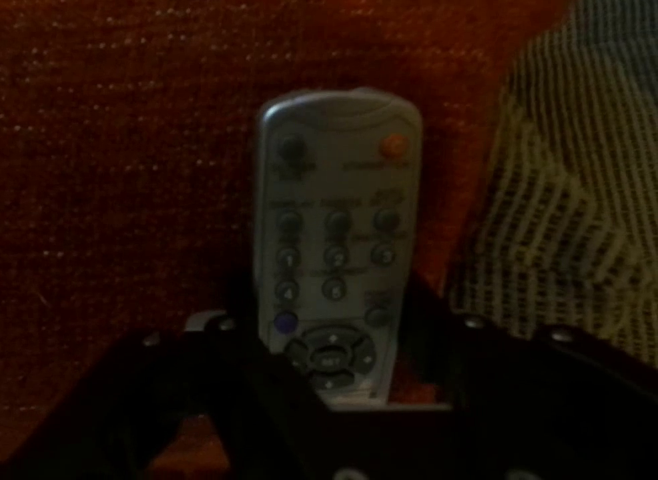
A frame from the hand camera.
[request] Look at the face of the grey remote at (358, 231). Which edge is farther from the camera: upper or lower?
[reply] the lower edge
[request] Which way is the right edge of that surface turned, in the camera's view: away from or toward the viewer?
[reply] away from the viewer
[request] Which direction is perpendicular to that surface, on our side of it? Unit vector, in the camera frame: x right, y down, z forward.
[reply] x=0.27, y=0.30, z=-0.92
